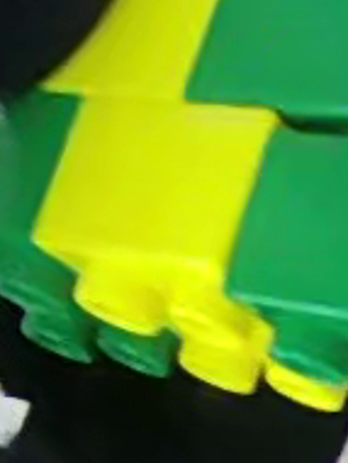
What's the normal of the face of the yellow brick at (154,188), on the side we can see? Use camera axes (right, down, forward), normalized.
(-0.63, -0.45, -0.63)

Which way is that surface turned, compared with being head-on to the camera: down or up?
Up

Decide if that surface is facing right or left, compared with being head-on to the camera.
Left

